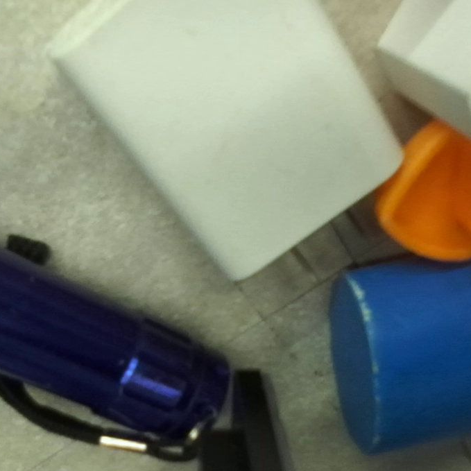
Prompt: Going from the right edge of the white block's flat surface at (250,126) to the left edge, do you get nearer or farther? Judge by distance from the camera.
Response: nearer

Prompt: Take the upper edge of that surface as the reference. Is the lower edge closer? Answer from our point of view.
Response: no

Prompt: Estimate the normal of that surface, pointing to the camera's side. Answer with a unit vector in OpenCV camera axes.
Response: x=0.20, y=0.40, z=-0.90

